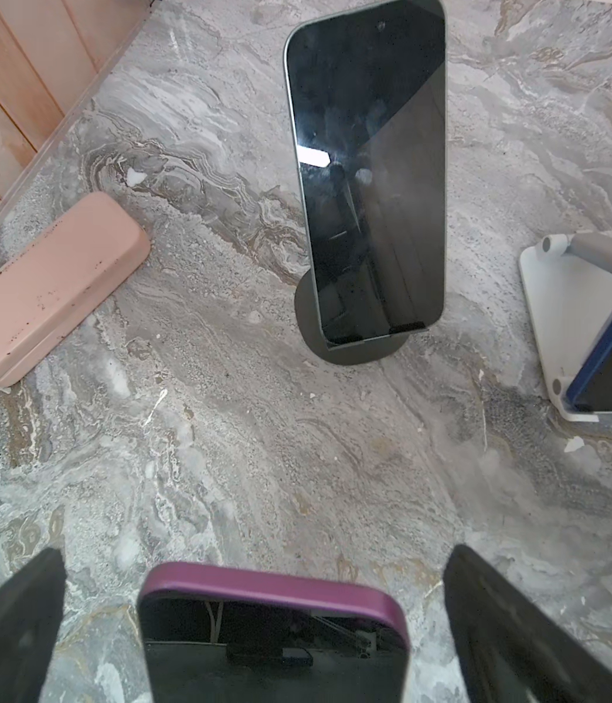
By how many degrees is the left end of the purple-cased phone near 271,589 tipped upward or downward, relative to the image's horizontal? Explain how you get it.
Ends: left 143,571; right 407,607
Result: 8° up.
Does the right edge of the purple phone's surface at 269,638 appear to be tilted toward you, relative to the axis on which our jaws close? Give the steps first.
Normal (right, down, forward): [-0.04, 0.37, -0.93]
Line between the fingertips: [0.99, 0.00, 0.14]
Result: Yep.
